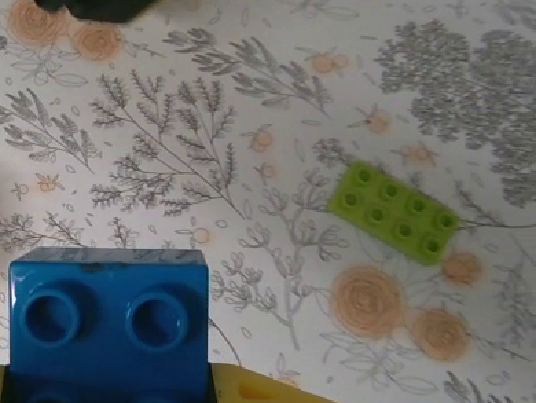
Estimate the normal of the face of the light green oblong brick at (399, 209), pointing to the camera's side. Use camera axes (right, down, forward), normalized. (0.19, -0.17, -0.97)
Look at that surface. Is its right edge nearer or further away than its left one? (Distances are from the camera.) further away
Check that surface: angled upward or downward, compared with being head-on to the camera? up
